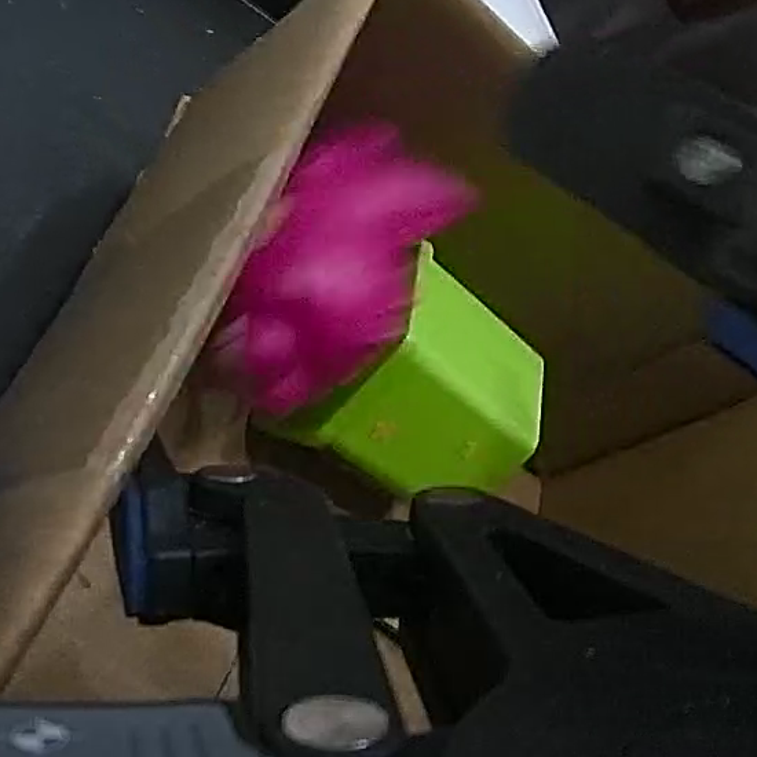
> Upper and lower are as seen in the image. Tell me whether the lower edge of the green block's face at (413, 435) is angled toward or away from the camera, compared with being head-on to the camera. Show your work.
Normal (right, down, forward): (0.14, 0.45, -0.88)
Result: Away.
